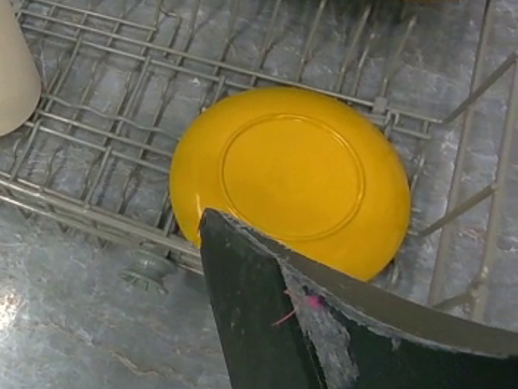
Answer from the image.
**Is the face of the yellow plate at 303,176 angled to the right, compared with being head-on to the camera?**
yes

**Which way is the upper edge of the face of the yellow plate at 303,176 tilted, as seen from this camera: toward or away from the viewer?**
away

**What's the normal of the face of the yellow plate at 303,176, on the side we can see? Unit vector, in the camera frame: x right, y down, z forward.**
x=0.16, y=-0.36, z=-0.92

